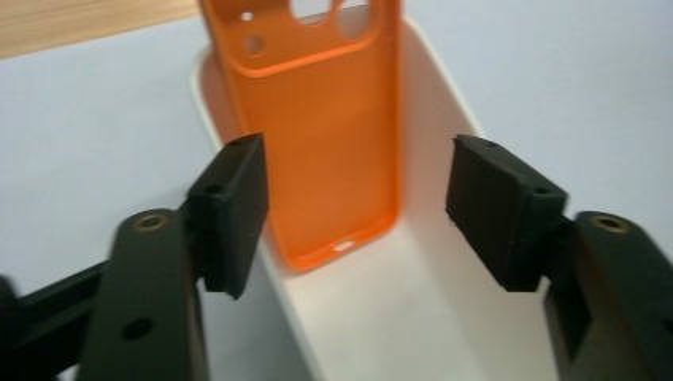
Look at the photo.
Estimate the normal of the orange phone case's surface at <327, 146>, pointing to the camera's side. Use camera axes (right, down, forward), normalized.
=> [0.42, 0.53, -0.74]
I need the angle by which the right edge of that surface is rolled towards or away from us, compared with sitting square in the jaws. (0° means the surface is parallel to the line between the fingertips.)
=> Away from us by 25 deg
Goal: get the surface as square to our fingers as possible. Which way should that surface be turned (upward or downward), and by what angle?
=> Turn it upward by 18 deg
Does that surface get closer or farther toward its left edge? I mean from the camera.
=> Closer
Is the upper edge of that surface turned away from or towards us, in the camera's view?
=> Towards us
